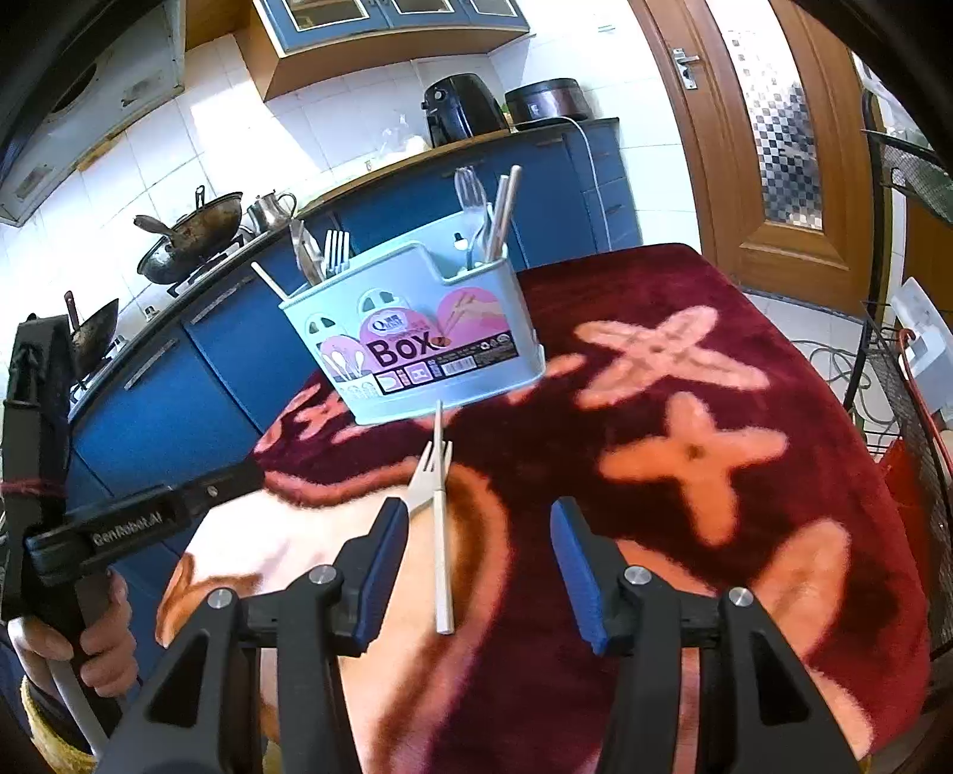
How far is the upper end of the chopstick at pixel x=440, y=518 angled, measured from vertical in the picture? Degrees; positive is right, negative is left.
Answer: -2
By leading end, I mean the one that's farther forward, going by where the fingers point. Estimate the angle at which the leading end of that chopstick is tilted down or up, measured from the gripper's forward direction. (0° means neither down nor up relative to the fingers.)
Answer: up by 26 degrees
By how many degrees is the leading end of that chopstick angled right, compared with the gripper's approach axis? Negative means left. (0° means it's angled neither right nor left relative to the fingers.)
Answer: -6
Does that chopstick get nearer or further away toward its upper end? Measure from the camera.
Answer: further away
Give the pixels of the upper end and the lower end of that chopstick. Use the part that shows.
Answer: x=438, y=401 and x=445, y=634
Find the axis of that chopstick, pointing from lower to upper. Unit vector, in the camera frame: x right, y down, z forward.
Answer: [-0.08, -0.59, 0.80]
